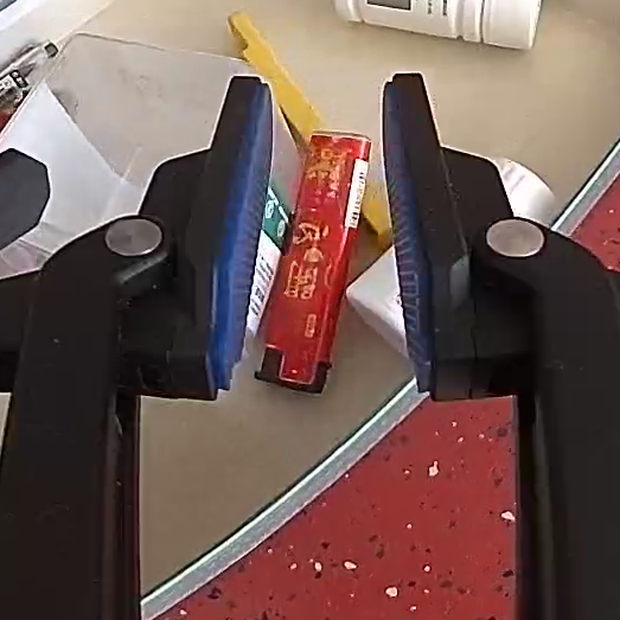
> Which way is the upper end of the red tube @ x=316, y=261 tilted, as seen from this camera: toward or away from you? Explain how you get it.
Ends: upper x=342, y=132; lower x=289, y=389
Axis, lower to upper (right, down, forward): [0.19, -0.98, 0.09]
Result: away from me
